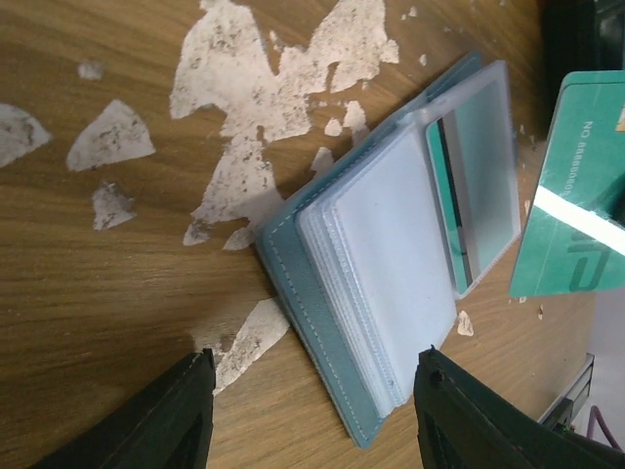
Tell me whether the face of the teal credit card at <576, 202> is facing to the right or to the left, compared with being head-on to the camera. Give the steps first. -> Normal (right, down, forward): x=0.09, y=0.44, z=-0.89
Result: to the right
